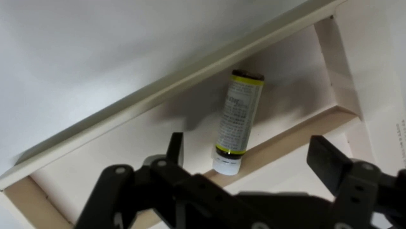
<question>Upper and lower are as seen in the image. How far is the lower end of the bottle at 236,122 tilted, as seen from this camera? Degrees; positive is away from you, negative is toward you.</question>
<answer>16</answer>
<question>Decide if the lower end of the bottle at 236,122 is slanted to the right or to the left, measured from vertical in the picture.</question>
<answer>Left</answer>
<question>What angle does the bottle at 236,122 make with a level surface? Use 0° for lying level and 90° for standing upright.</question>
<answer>1°</answer>
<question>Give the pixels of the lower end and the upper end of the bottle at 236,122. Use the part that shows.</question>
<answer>225,174 and 247,71</answer>
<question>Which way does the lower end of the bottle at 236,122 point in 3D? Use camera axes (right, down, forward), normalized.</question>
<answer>[-0.16, 0.95, 0.25]</answer>
